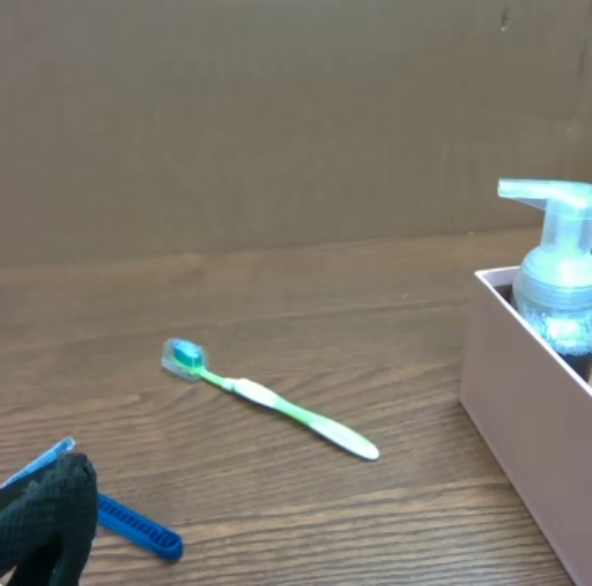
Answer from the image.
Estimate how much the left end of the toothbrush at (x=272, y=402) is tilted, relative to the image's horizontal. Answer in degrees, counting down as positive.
-25
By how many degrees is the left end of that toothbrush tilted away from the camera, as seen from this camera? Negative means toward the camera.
34
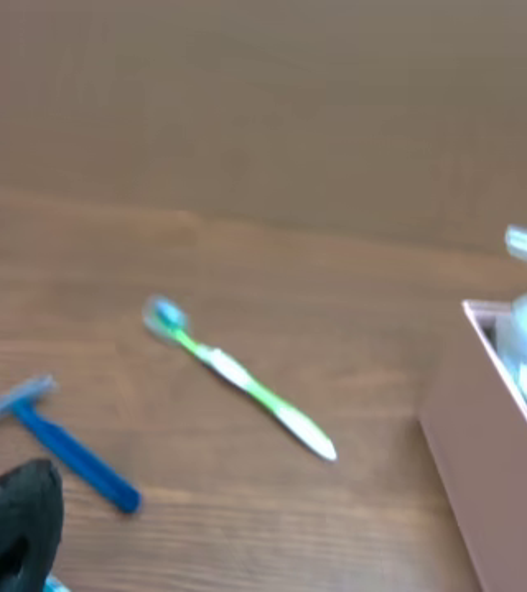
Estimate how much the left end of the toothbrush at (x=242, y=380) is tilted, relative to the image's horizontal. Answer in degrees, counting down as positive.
-37
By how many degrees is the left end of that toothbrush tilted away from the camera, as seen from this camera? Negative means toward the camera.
35
